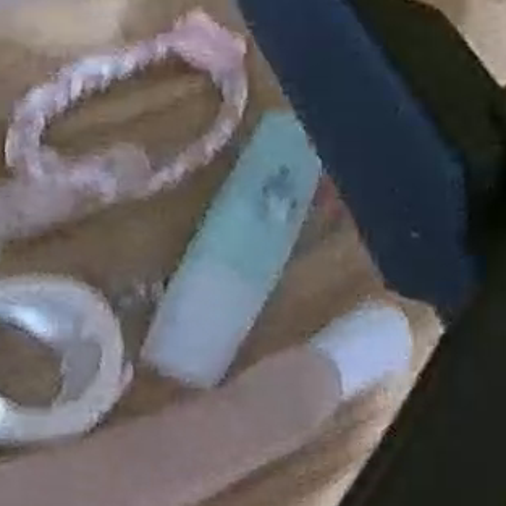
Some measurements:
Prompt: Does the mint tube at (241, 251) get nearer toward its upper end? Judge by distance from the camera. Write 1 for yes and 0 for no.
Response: 0

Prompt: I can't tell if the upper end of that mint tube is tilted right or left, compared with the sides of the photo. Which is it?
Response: right

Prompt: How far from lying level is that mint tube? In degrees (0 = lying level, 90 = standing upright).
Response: 6°

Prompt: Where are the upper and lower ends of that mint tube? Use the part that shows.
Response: (305, 115) and (168, 381)

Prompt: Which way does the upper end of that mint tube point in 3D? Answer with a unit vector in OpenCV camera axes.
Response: (0.37, -0.85, 0.38)

